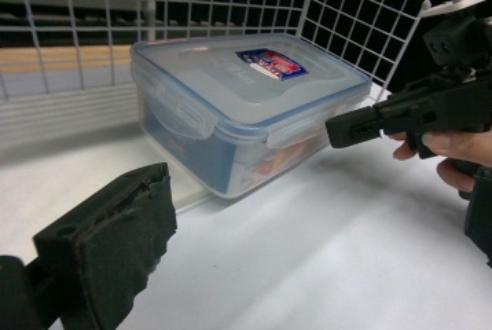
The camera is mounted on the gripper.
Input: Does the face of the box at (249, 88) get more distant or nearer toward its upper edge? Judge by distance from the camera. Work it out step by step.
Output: Normal (right, down, forward): x=0.17, y=-0.73, z=-0.66
Result: More distant.
